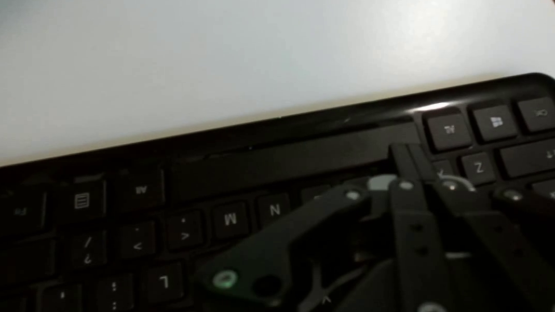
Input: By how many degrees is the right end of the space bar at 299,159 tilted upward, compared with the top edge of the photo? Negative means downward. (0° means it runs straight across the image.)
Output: 12
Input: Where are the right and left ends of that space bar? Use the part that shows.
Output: 417,134 and 172,187
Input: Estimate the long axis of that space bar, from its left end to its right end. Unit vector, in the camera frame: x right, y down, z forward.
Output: x=0.98, y=-0.20, z=-0.03
